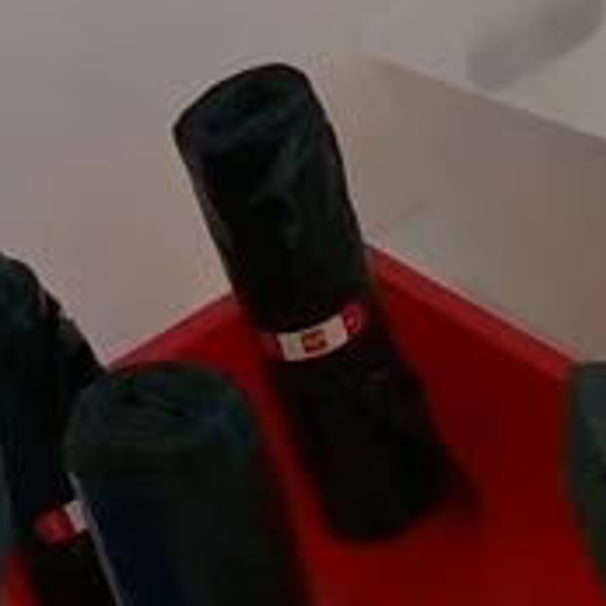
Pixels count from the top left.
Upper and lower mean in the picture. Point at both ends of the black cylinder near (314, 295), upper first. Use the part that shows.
(241, 73) and (392, 534)
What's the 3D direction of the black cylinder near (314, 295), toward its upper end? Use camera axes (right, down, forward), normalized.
[-0.26, -0.78, -0.57]
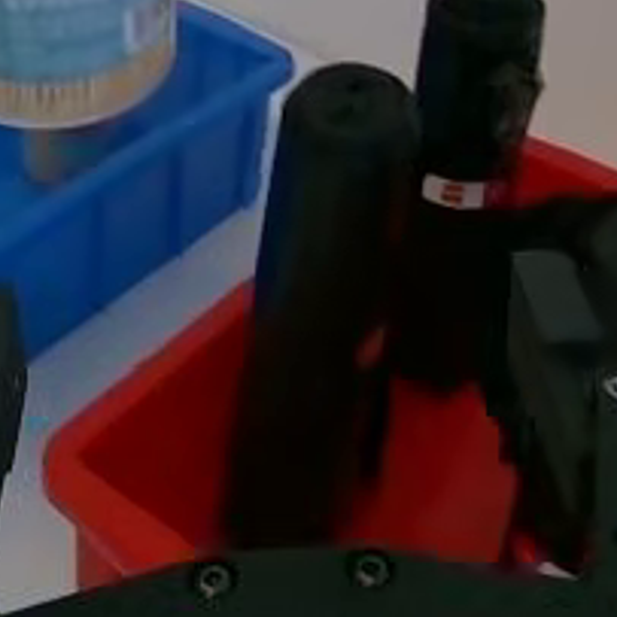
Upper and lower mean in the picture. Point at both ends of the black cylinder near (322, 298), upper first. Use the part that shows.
(361, 65) and (279, 555)
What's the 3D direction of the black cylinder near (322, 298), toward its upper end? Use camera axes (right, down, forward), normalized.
[0.13, -0.73, -0.67]
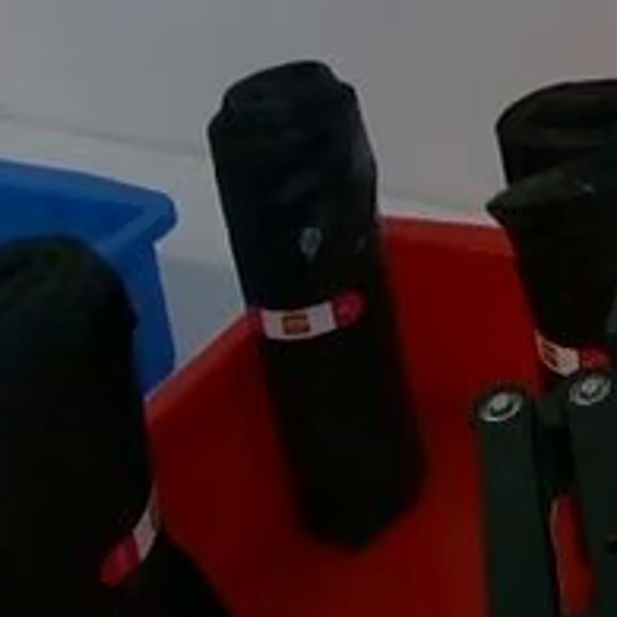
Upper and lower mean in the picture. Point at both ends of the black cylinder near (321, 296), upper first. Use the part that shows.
(272, 68) and (373, 540)
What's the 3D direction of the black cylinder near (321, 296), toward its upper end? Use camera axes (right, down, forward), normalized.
[-0.21, -0.78, -0.59]
